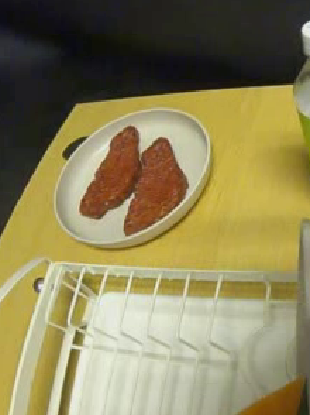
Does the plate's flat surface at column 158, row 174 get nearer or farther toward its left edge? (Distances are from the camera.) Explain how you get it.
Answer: Normal (right, down, forward): (-0.41, -0.55, -0.73)
Result: Farther
